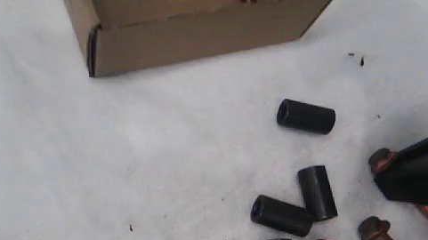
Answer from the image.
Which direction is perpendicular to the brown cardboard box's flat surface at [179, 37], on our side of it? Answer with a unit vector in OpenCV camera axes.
x=0.35, y=0.90, z=-0.27
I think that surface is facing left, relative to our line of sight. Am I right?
No
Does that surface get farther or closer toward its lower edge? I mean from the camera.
Farther
